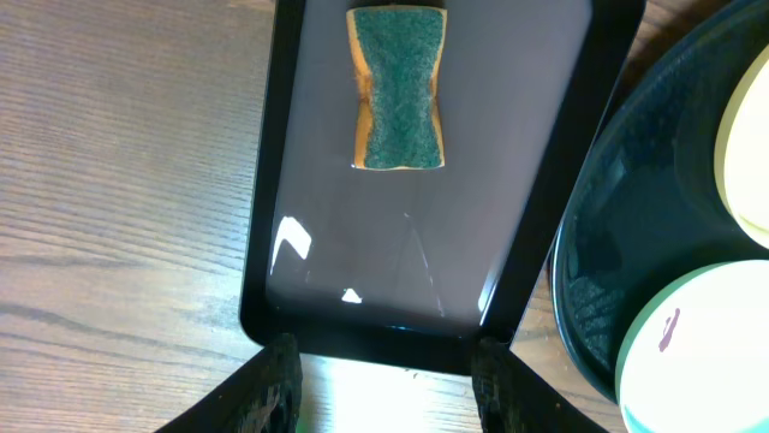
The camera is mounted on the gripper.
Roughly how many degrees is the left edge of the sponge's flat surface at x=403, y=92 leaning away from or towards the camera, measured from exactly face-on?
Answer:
Towards by 7 degrees.
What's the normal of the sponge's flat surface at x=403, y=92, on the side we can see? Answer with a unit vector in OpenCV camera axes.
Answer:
[0.08, 0.33, -0.94]
